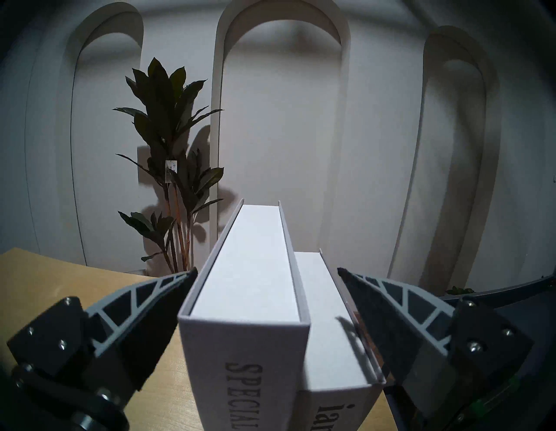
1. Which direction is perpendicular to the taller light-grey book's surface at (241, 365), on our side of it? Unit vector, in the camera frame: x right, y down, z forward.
(0.04, 0.28, -0.96)
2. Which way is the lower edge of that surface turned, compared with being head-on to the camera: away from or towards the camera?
Away from the camera
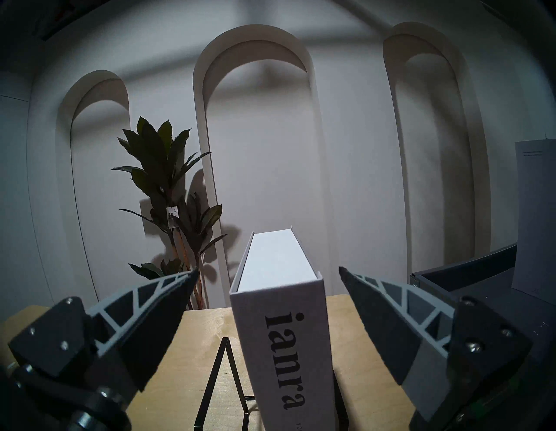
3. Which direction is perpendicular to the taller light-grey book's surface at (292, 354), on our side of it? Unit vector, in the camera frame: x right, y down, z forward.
(0.02, 0.12, -0.99)
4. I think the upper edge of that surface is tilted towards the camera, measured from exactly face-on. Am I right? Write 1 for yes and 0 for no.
1
